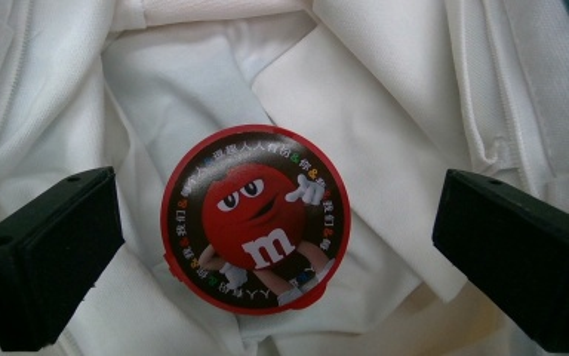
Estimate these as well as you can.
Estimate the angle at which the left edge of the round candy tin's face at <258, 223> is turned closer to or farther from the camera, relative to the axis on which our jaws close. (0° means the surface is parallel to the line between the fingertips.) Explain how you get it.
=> Normal (right, down, forward): [0.08, 0.00, -1.00]
Line between the fingertips: [1.00, 0.00, 0.09]
Result: farther from the camera by 1 degree
